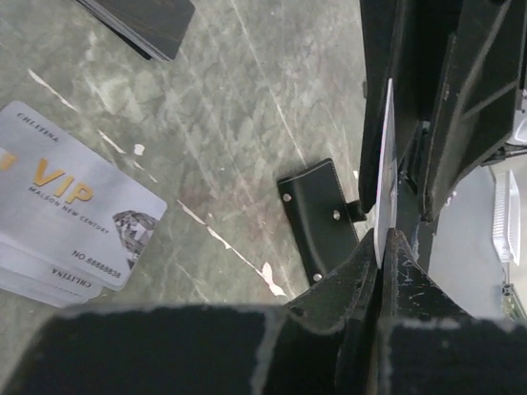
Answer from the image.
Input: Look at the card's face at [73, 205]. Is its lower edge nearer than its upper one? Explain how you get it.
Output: Normal (right, down, forward): (0.71, -0.18, -0.69)
Result: Yes
